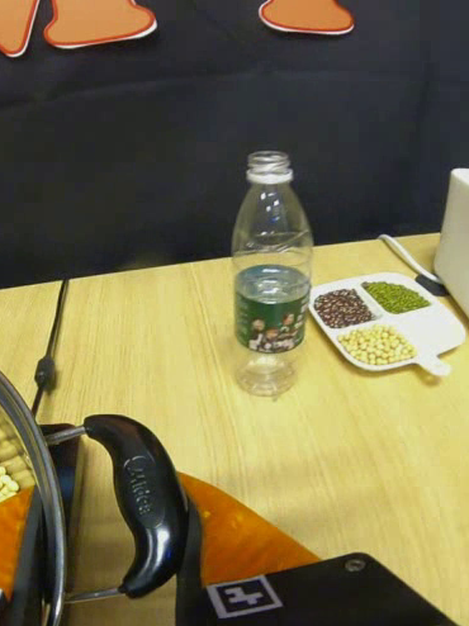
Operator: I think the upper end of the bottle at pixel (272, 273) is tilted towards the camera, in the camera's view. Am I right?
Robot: yes
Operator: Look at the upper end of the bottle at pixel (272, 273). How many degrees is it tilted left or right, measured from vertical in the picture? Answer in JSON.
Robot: {"direction": "none", "degrees": 0}
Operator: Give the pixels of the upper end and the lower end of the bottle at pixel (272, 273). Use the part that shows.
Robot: (265, 151) and (264, 395)
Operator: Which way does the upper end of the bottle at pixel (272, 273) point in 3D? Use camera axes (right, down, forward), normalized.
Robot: x=-0.01, y=-0.88, z=-0.48
